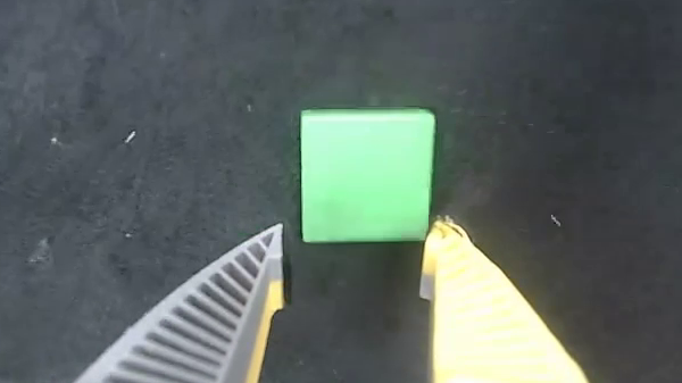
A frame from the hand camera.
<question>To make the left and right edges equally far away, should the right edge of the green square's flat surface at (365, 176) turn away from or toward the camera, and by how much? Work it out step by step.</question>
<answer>Normal (right, down, forward): x=0.09, y=0.31, z=-0.95
Result: turn it 8 degrees toward the camera</answer>
